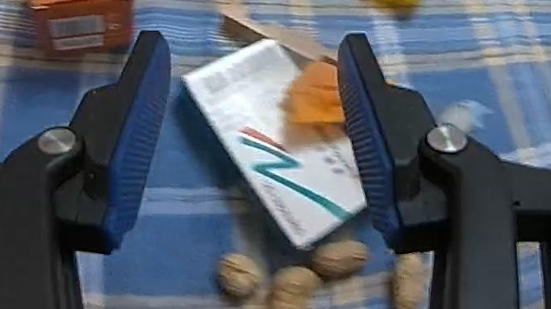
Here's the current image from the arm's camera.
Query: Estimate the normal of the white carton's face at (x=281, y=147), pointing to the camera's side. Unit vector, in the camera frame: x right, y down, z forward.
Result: x=0.22, y=-0.31, z=-0.93
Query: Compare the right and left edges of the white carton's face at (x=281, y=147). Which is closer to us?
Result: the left edge
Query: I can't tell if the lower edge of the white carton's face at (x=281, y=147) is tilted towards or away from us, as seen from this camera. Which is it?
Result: towards us
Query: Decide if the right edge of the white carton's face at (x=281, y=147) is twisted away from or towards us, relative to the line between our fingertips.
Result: away from us
